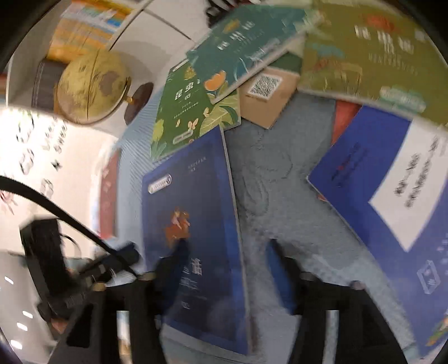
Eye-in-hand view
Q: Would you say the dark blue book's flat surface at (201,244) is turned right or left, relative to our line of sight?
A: Left.
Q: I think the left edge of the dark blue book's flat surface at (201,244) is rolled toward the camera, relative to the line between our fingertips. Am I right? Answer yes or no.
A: No.
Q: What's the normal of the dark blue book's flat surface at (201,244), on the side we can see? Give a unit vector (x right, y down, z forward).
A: (-0.60, -0.19, -0.77)
